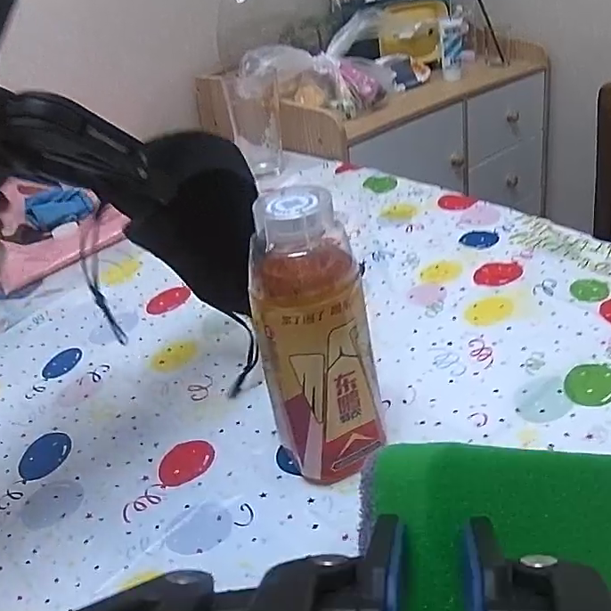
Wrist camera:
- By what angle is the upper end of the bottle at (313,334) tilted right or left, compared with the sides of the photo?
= 10° left
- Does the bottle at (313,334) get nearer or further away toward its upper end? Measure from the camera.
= nearer
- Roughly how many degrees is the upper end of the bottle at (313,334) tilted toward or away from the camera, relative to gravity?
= 7° away from the camera
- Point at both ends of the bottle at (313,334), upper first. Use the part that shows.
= (289,186) and (341,480)
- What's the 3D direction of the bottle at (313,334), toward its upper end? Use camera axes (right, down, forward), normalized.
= x=-0.16, y=-0.89, z=-0.42
